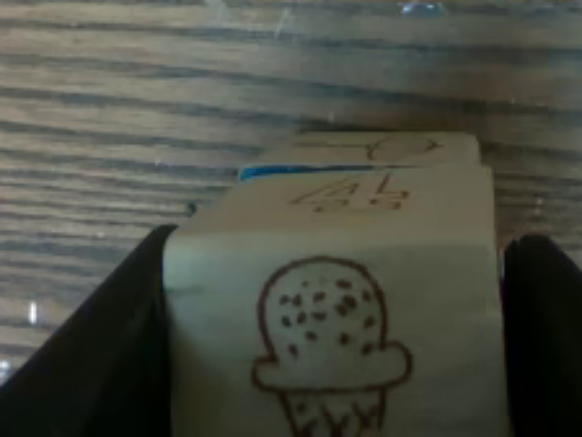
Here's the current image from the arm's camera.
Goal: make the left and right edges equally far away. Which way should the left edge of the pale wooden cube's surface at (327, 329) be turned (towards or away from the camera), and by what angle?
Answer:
turn it 7 deg towards the camera
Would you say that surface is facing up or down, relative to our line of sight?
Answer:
down
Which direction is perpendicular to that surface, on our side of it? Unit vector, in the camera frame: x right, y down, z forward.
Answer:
[-0.15, 0.32, -0.94]
